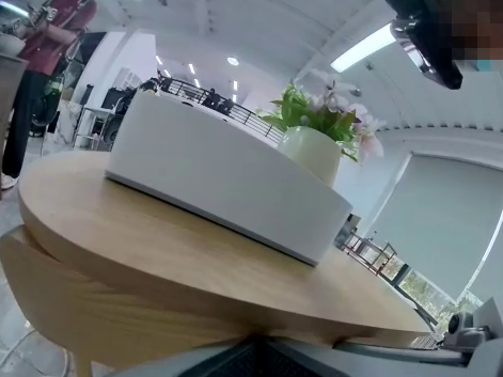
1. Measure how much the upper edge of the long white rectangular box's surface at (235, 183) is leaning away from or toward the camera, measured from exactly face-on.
2° toward the camera.
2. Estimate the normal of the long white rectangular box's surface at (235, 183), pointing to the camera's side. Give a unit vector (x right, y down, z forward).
[0.11, 0.08, -0.99]
